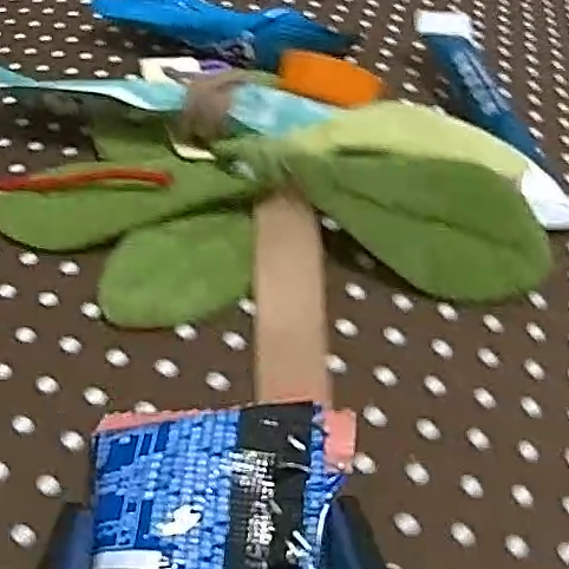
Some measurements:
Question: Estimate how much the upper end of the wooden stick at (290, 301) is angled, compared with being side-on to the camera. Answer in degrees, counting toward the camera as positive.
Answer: -34

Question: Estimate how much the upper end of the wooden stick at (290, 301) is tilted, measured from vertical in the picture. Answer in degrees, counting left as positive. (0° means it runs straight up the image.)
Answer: 2

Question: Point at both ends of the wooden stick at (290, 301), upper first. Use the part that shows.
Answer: (285, 193) and (293, 409)

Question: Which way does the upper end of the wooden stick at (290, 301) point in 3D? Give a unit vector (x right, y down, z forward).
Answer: [-0.03, -0.82, 0.57]

